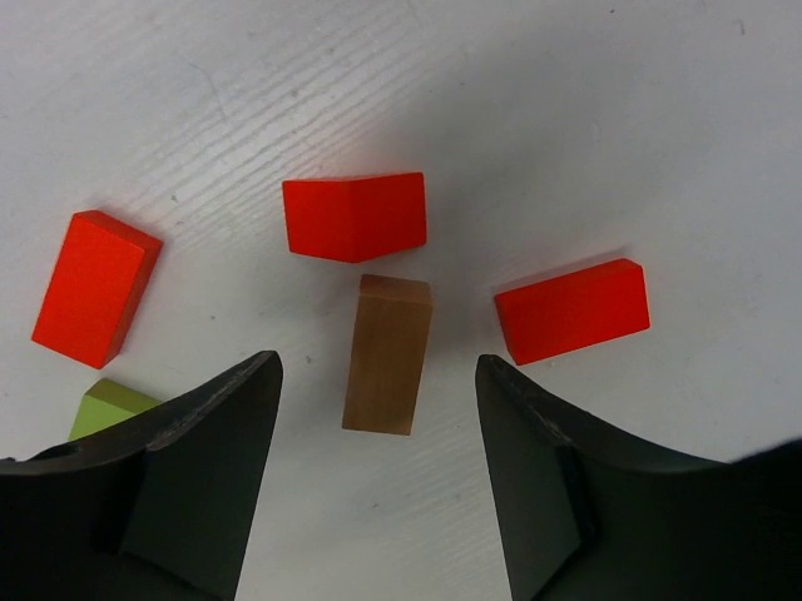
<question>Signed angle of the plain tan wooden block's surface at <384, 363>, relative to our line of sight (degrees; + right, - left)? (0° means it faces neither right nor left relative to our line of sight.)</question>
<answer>1</answer>
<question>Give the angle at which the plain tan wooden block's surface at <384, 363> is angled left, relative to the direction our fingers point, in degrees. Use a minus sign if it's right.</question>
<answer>-3</answer>
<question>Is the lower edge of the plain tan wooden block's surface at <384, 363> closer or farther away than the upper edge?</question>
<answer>farther away</answer>
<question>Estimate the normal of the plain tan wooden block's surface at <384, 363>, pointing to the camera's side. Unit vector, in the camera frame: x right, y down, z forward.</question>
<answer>(0.05, 0.32, -0.95)</answer>
